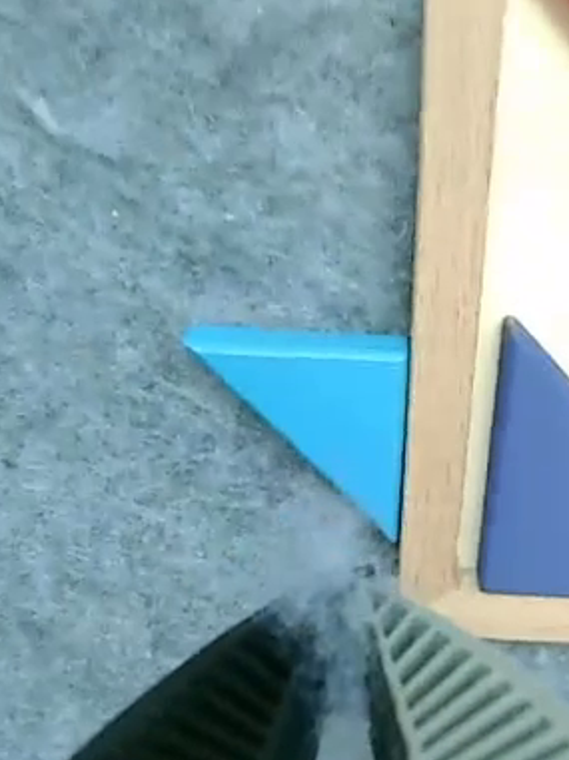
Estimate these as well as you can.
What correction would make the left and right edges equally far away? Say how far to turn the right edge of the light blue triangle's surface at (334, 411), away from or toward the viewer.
turn it away from the viewer by 5°
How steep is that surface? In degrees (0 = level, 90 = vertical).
1°
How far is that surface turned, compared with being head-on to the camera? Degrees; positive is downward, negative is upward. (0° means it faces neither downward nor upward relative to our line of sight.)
24
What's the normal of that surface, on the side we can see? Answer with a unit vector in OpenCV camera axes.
[-0.13, 0.37, -0.92]
